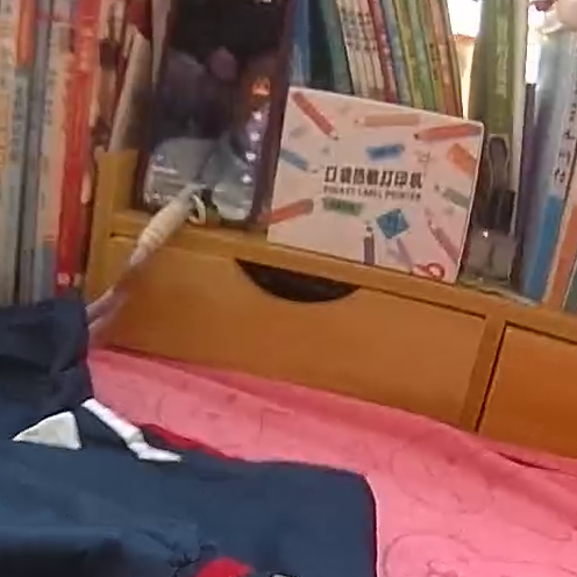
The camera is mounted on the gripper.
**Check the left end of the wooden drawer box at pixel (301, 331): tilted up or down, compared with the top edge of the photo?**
up

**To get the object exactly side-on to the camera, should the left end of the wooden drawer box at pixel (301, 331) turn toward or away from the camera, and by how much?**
turn it 4 degrees toward the camera

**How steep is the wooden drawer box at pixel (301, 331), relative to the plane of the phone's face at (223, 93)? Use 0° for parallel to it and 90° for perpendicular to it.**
2 degrees

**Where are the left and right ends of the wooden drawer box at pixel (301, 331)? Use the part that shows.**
(117, 288) and (482, 379)

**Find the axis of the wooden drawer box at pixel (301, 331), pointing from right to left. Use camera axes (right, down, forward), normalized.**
x=-0.97, y=-0.23, z=0.09

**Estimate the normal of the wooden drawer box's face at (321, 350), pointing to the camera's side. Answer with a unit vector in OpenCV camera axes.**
x=-0.12, y=0.11, z=-0.99

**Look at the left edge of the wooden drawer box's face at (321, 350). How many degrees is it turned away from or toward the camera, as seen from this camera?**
5 degrees away from the camera

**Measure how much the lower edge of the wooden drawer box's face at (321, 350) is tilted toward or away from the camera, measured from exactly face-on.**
10 degrees away from the camera

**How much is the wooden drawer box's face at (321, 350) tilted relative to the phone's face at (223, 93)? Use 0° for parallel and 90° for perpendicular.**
6 degrees

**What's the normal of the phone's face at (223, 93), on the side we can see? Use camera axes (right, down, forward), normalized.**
x=-0.06, y=0.01, z=-1.00

